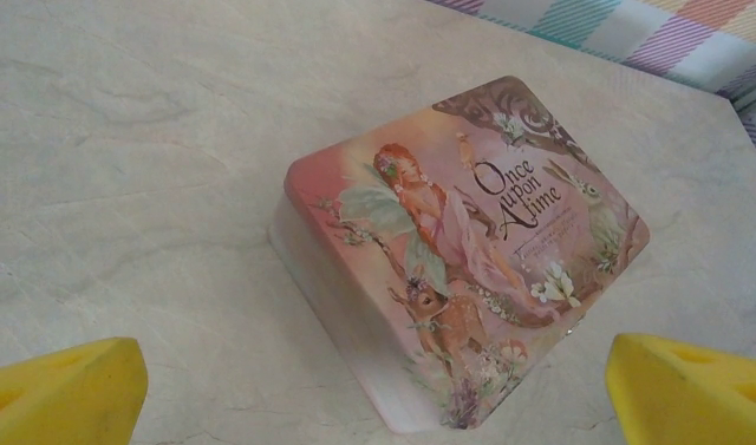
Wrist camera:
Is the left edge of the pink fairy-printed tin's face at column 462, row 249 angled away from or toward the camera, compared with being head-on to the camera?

toward

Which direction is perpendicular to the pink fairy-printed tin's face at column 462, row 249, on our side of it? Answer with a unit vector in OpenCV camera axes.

x=0.38, y=-0.43, z=-0.82

